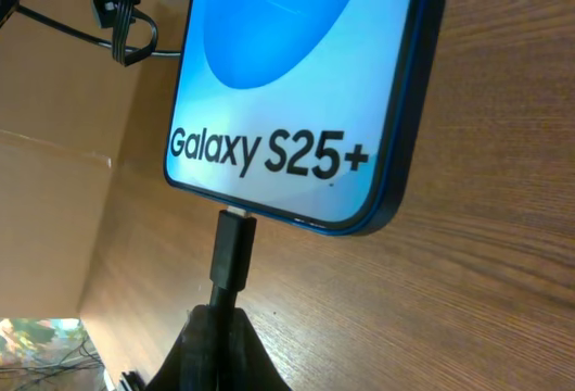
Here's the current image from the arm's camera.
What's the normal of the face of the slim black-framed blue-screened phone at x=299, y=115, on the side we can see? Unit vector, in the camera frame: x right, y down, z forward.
(-0.62, -0.10, -0.77)

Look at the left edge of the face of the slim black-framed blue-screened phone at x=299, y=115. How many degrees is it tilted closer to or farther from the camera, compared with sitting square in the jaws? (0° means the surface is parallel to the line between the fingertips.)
48 degrees farther from the camera

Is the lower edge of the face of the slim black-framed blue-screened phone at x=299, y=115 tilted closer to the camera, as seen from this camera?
yep

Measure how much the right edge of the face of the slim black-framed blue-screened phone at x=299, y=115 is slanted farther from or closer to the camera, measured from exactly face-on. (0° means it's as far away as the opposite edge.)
39 degrees closer to the camera

